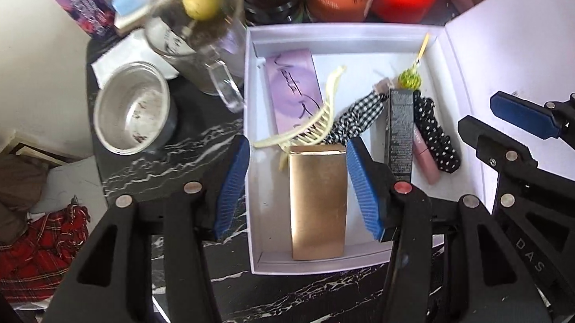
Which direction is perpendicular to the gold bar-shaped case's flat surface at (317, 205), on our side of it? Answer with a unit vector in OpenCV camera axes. [-0.05, 0.24, -0.97]
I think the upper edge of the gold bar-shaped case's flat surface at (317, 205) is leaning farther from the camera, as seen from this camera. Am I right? no
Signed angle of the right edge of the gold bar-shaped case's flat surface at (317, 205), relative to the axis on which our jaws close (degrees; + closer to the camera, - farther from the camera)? 2
